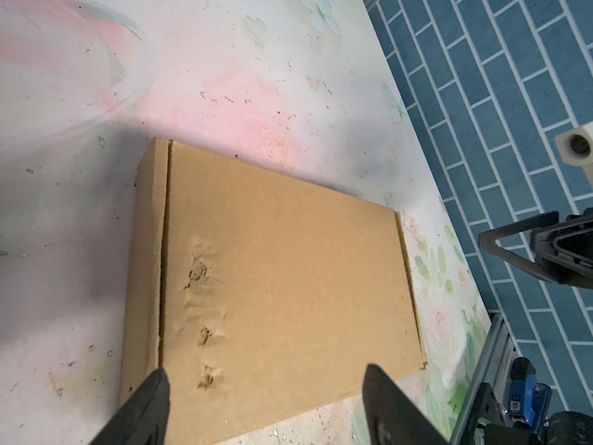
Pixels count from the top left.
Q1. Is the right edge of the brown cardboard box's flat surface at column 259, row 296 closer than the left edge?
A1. nope

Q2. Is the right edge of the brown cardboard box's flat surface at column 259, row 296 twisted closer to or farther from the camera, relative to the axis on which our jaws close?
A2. farther

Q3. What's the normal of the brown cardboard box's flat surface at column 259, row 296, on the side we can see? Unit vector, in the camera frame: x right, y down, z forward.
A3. [0.69, -0.24, -0.69]

